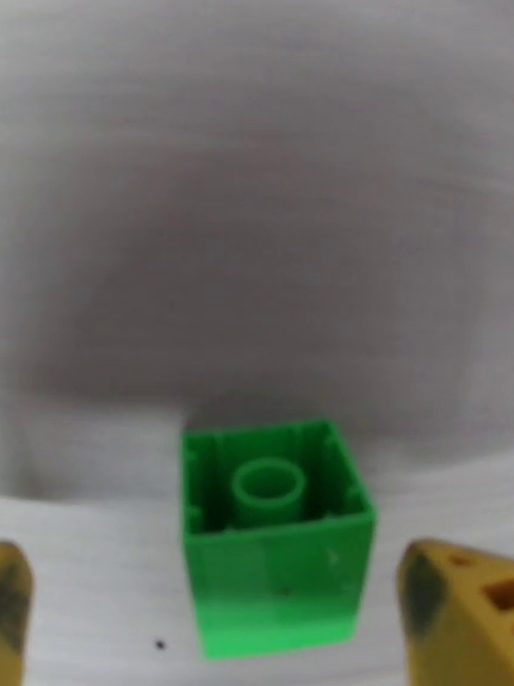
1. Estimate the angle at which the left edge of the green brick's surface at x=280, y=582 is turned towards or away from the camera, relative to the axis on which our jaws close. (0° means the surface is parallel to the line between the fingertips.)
2° towards
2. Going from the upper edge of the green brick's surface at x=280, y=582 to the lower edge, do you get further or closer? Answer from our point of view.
Further
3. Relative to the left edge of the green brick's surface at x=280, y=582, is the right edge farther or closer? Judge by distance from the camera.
Farther
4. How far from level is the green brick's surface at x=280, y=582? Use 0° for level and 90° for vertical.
5°
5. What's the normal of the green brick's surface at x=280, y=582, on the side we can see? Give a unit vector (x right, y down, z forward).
[0.10, 0.32, -0.94]
